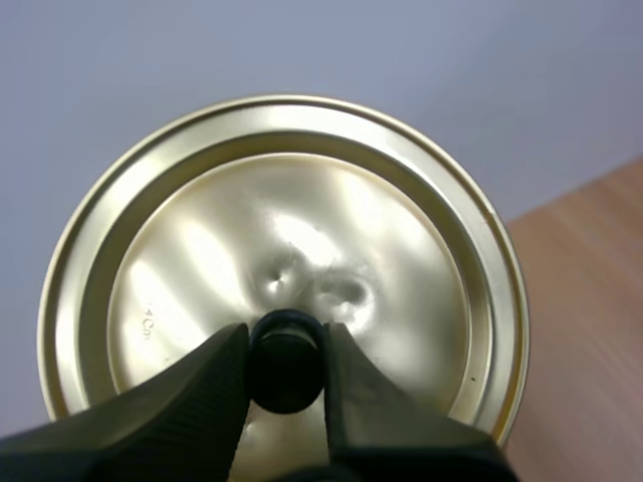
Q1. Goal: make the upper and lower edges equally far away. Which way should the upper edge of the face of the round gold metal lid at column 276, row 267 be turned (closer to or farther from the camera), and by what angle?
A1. 0 deg

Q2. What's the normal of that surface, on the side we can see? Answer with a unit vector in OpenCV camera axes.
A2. (0.01, -0.06, -1.00)

